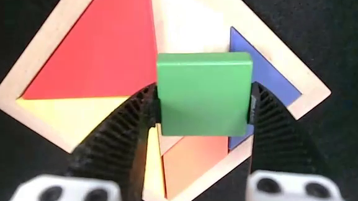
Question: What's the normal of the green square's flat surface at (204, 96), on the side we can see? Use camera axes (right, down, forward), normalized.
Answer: x=-0.06, y=0.52, z=-0.85

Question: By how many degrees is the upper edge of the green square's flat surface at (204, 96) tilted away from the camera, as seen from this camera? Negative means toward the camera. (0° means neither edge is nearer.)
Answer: -31

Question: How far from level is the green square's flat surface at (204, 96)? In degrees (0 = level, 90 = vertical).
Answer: 3 degrees.

